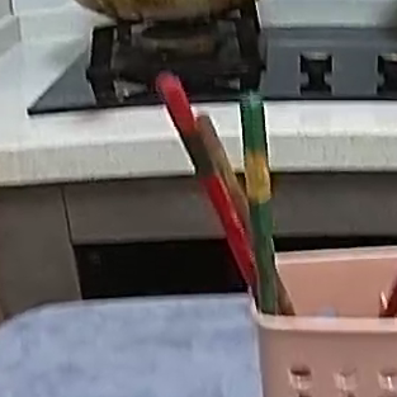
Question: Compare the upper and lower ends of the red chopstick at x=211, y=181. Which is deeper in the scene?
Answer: The lower end

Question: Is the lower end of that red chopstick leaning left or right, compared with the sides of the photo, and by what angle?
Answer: 24 degrees right

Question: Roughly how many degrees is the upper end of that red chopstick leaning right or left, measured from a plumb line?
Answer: 18 degrees left

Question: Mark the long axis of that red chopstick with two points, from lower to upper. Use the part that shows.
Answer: x=260, y=289 and x=162, y=73

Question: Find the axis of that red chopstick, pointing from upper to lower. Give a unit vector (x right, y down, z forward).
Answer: x=0.40, y=0.86, z=0.33

